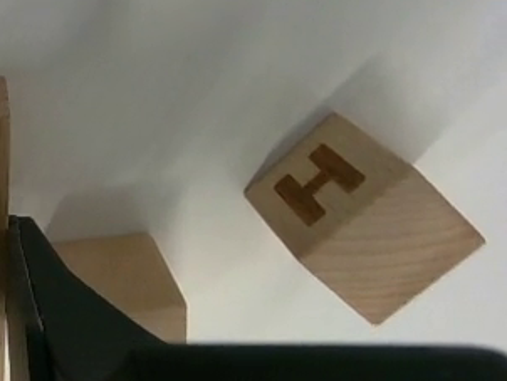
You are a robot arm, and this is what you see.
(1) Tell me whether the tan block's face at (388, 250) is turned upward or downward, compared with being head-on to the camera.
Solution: Down.
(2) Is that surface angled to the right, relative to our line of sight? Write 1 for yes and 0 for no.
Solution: 1
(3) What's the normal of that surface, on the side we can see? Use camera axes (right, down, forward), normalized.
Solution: [0.37, 0.48, -0.79]
